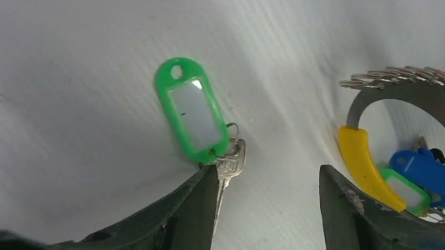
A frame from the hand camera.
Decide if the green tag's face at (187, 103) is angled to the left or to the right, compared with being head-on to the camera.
Right.

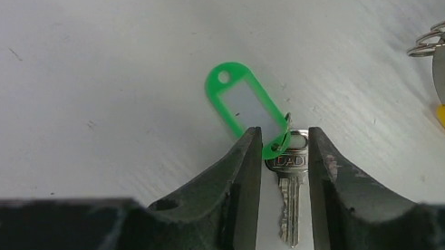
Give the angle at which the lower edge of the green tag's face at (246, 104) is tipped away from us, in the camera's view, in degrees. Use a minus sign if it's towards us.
-3

